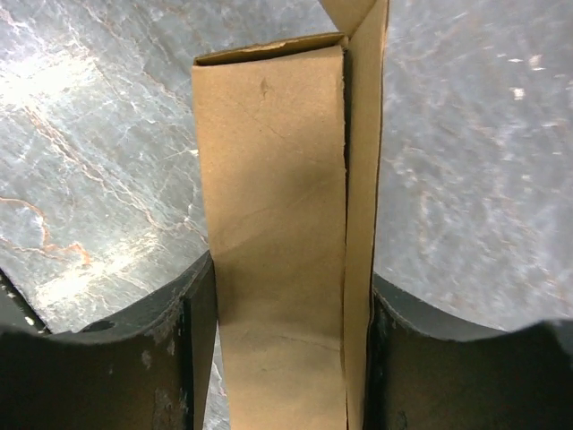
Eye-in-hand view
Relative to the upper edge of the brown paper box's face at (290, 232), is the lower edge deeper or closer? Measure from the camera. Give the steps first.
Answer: Normal (right, down, forward): [-0.14, 0.29, -0.95]
Result: Deeper.
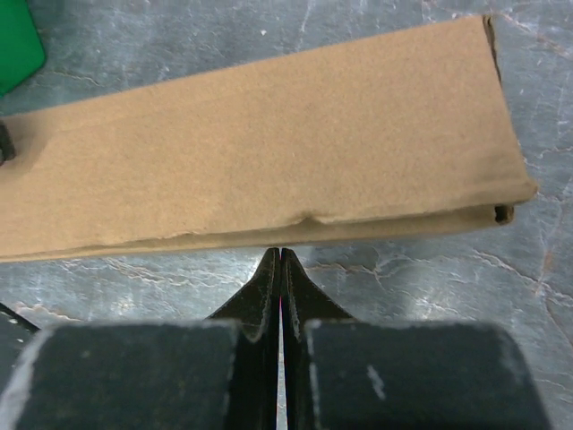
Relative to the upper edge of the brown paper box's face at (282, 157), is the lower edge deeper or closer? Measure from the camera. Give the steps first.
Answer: Normal (right, down, forward): [-0.25, -0.29, -0.92]
Result: Closer.
